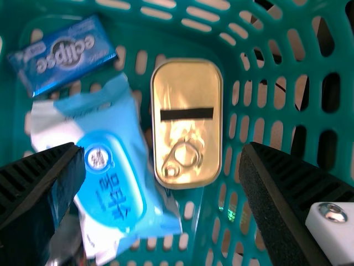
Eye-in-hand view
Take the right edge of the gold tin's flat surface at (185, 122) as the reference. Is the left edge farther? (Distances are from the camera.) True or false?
false
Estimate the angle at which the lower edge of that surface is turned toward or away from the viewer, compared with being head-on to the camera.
7° away from the viewer
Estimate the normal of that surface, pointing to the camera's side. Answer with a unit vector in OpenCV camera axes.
x=0.17, y=0.17, z=-0.97
